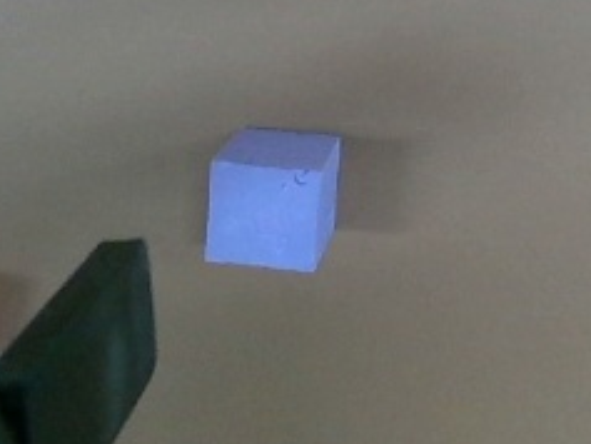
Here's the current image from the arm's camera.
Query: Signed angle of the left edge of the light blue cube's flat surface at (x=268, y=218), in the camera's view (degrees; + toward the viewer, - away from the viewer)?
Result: -16
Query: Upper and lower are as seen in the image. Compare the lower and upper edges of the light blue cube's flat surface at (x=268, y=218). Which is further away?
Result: Lower
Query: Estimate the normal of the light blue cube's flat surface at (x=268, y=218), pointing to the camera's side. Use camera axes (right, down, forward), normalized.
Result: (-0.22, 0.38, -0.90)
